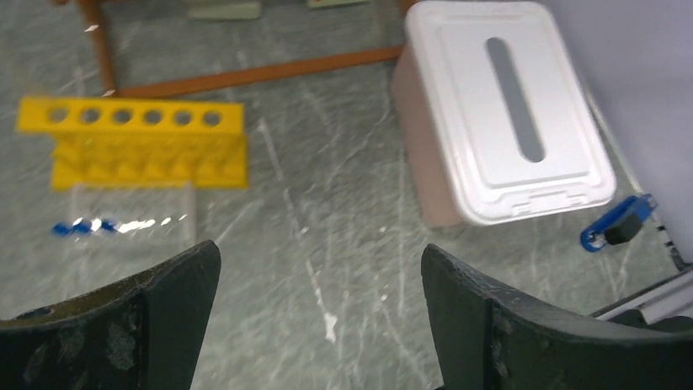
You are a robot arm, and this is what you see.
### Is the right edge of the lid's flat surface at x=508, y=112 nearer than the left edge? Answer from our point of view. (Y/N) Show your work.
Normal (right, down, forward): x=0.22, y=-0.29, z=-0.93
Result: N

